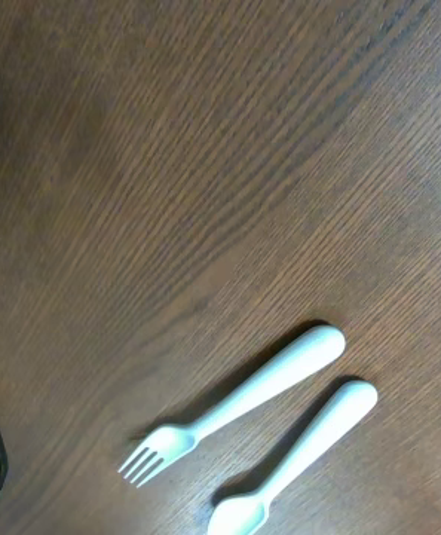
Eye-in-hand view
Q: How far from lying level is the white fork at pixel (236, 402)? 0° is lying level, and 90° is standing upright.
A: 1°
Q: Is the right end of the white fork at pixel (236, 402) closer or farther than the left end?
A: Closer
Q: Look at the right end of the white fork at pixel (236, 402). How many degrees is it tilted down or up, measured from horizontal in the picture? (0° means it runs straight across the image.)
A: Up by 33°
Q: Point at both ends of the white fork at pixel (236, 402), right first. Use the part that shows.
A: (342, 333) and (121, 476)
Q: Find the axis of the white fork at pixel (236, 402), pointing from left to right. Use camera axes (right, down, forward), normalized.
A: [0.72, -0.58, -0.40]
